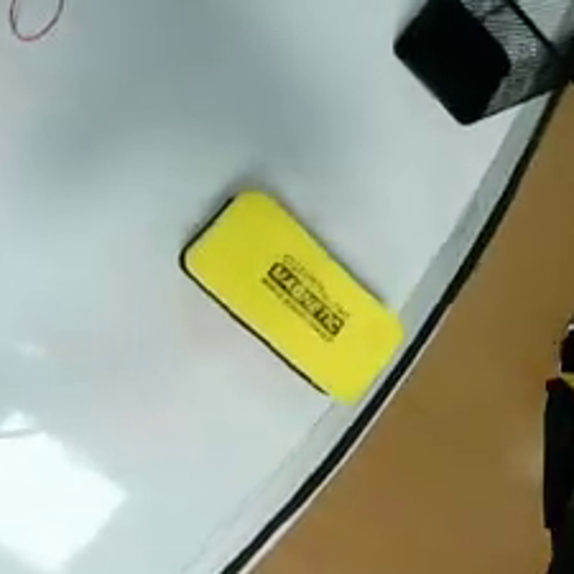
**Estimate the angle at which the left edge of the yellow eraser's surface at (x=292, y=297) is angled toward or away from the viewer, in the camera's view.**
toward by 20 degrees

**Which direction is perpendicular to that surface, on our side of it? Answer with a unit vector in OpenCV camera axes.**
(0.33, 0.05, -0.94)

